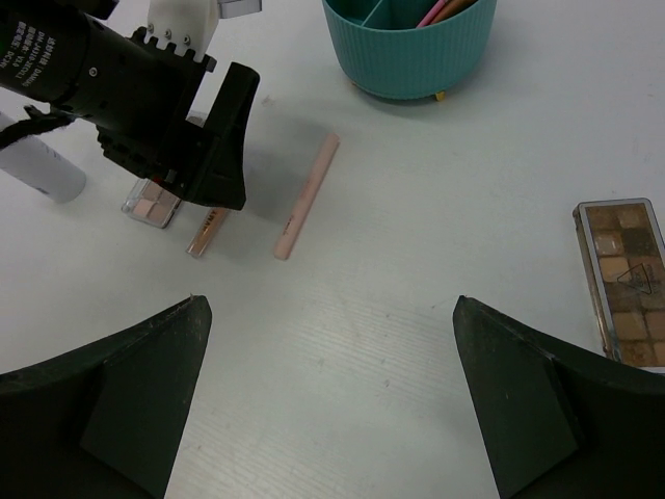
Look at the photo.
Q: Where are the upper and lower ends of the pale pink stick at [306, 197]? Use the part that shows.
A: [335, 134] and [278, 258]
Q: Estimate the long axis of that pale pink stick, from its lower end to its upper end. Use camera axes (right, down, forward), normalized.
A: (0.37, -0.88, 0.30)
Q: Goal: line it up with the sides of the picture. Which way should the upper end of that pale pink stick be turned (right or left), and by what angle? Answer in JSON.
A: {"turn": "left", "degrees": 25}
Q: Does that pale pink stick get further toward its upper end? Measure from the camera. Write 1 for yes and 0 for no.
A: 1
